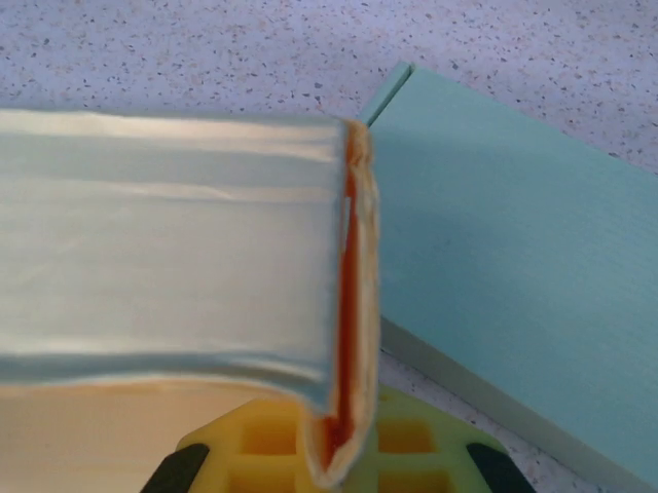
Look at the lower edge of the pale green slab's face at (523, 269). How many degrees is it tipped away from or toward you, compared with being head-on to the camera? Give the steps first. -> Normal (right, down, forward): [-0.05, -0.38, -0.92]
Result: 21° toward
